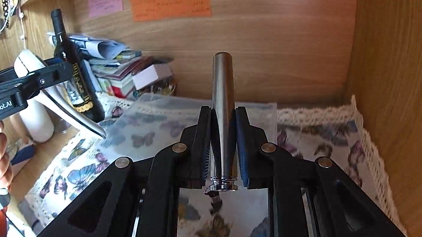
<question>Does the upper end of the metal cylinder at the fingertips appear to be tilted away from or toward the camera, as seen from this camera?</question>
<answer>Away.</answer>
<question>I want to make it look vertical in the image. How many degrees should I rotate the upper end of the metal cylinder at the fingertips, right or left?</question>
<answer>0°.</answer>
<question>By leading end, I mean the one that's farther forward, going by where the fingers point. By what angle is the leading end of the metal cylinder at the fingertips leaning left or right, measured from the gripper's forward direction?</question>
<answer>Right by 1°.</answer>
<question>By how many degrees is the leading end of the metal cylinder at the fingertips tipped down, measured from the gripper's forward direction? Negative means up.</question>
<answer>-35</answer>
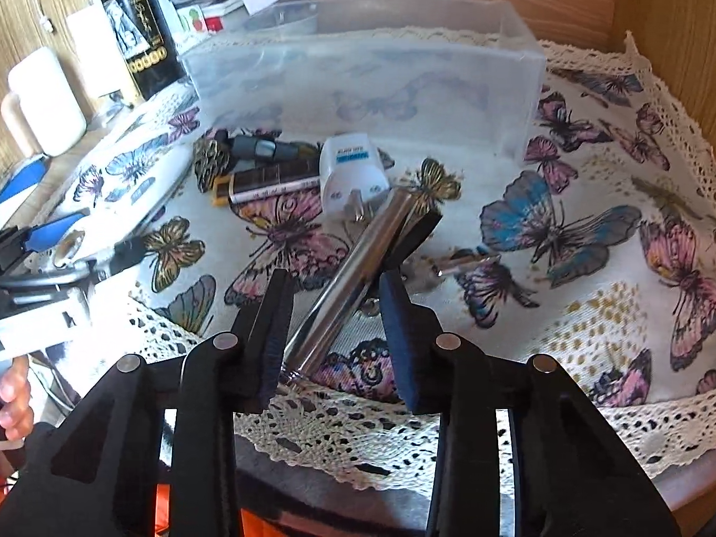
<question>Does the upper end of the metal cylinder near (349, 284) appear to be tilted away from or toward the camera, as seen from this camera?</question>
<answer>Away.</answer>
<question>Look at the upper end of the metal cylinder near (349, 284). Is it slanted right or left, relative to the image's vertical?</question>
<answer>Right.</answer>
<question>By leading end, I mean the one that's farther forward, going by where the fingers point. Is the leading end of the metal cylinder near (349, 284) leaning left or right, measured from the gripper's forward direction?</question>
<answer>Right.</answer>
